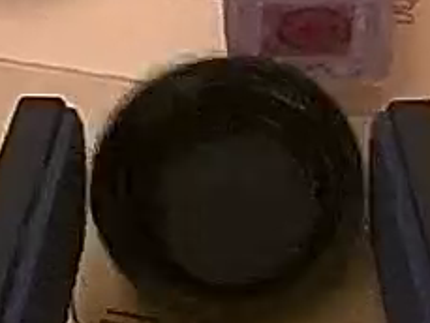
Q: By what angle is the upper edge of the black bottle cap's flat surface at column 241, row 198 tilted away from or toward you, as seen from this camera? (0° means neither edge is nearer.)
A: toward me by 8 deg
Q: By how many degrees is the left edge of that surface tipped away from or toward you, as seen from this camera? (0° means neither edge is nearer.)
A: away from me by 7 deg
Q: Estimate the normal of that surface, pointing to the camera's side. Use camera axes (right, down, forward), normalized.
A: (-0.15, 0.10, -0.98)
